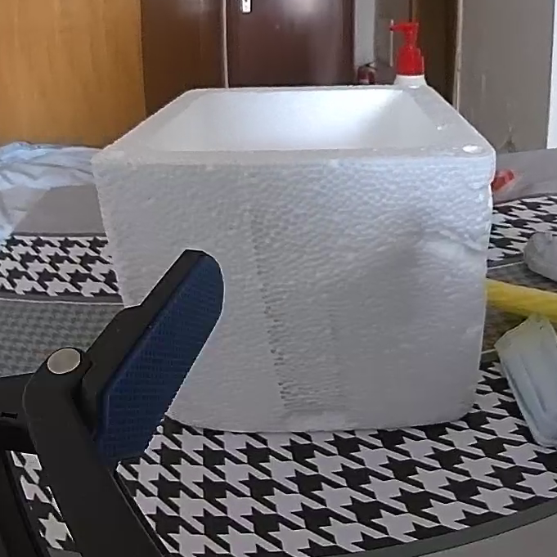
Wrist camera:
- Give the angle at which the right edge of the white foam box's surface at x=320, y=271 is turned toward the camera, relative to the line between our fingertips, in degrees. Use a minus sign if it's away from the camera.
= -12
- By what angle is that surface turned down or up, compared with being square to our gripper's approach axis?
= 3 deg up
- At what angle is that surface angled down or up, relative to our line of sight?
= 31 deg down
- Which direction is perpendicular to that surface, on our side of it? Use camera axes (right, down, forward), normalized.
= [-0.06, 0.52, -0.85]
